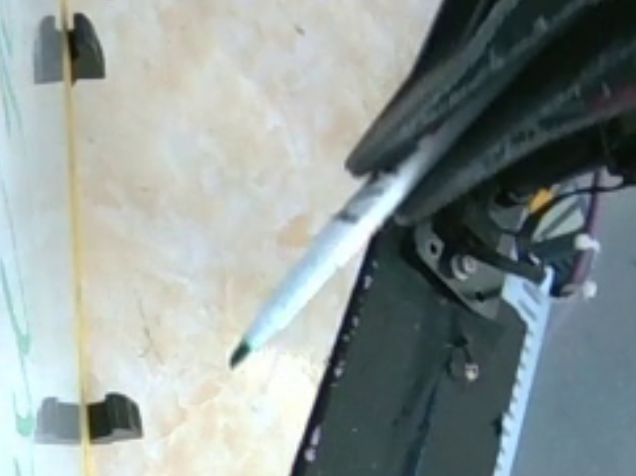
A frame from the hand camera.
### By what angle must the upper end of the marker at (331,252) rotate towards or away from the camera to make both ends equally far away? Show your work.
Ends: upper (440,133); lower (229,364)
Axis, lower to upper (right, down, forward): [0.66, -0.75, -0.08]
Result: Turn it 5 degrees away from the camera

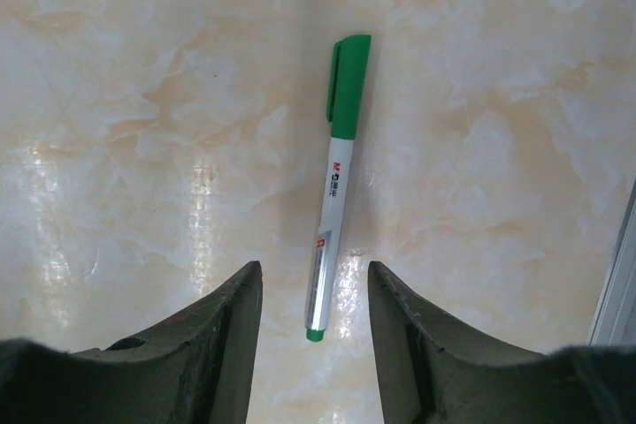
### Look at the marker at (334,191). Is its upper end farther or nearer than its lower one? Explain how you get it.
Ends: upper (354,33); lower (314,341)
Axis, lower to upper (right, down, forward): [0.11, -0.95, -0.28]
Result: Nearer

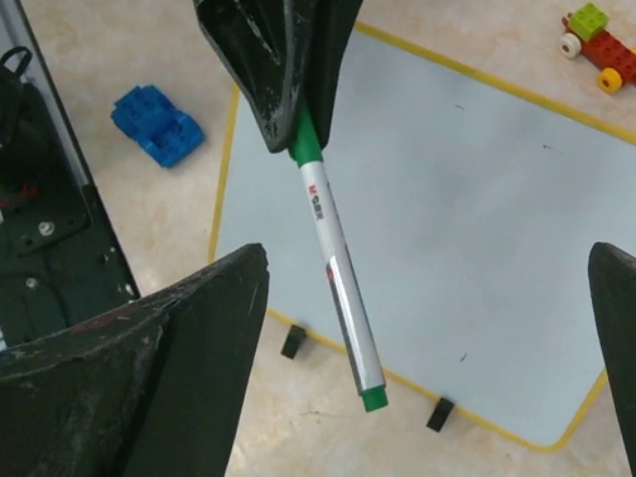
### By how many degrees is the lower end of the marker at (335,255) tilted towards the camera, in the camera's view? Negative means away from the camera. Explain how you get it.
Ends: lower (379,408); upper (294,107)
Axis, upper to lower (right, down, forward): [0.26, 0.92, -0.29]
Result: 16

